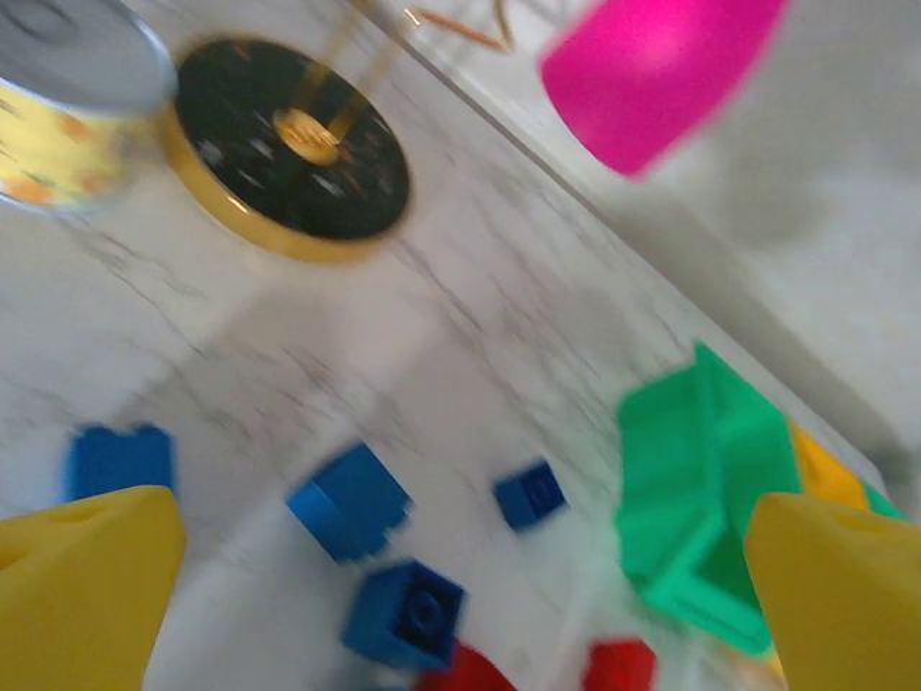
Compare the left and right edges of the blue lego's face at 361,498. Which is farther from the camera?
Right.
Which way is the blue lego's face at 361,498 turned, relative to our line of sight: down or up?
Up.
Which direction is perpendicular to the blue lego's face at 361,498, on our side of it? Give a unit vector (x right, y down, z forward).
(0.61, -0.42, -0.67)
